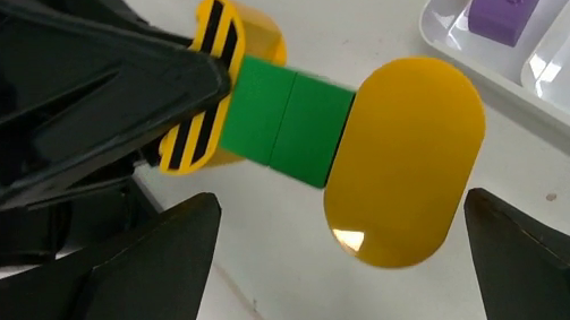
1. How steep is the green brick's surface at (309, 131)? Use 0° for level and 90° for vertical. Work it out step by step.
Normal (right, down, forward): [-0.39, 0.14, -0.91]
Up: [-0.61, -0.11, -0.78]
Result: 20 deg.
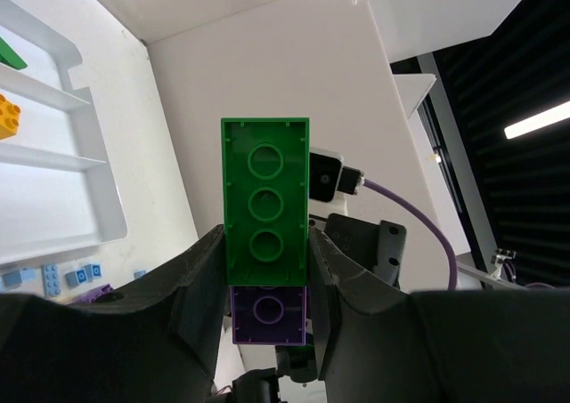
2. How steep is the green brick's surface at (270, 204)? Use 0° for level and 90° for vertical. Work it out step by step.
Normal (right, down, forward): [-0.01, 0.12, -0.99]
Up: [0.96, -0.28, -0.07]
Result: 89 deg.
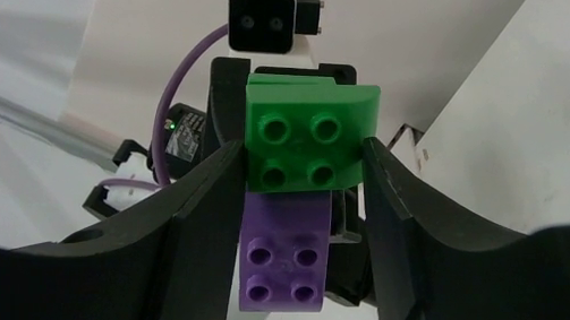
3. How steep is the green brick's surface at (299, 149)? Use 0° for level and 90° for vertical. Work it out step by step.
Normal (right, down, forward): [0.03, 0.42, -0.91]
Up: [-0.89, -0.42, -0.15]
Result: 86 deg.
